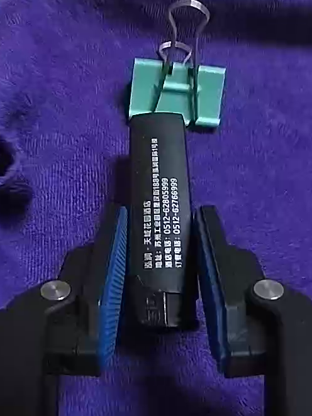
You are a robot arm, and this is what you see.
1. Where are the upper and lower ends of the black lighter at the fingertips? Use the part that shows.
(155, 112) and (165, 328)
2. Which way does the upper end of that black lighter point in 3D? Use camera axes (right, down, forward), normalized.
x=-0.04, y=-0.93, z=0.36
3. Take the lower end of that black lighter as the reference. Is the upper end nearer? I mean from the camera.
nope
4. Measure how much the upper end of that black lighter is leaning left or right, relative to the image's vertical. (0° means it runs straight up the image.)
left by 3 deg
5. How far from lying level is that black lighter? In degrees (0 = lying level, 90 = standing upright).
4 deg
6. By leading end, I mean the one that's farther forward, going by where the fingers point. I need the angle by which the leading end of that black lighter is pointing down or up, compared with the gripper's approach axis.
up by 40 deg
